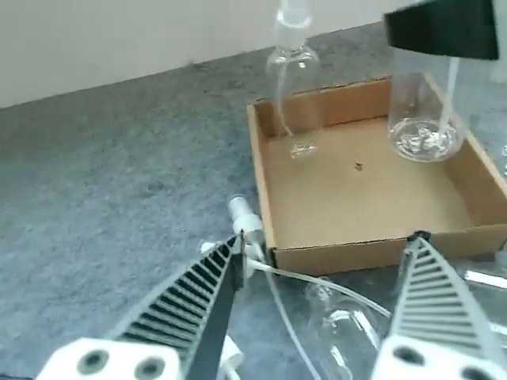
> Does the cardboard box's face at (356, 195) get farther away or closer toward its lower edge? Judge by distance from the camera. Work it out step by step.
Normal (right, down, forward): [-0.16, -0.63, -0.76]
Result: closer
